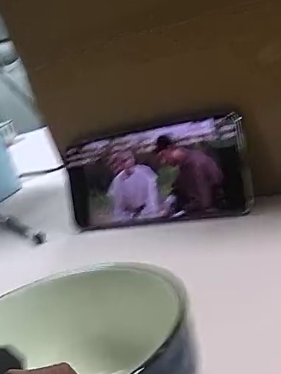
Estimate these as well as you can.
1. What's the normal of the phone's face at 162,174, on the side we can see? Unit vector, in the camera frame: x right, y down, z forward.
x=-0.50, y=0.00, z=-0.86
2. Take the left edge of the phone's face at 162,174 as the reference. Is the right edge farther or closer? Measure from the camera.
closer
